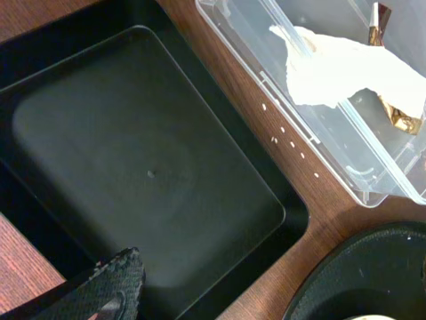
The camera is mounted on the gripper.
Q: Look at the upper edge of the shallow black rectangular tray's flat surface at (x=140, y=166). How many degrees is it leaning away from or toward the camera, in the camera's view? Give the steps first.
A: Normal (right, down, forward): [0.13, -0.08, -0.99]
Result: 3 deg away
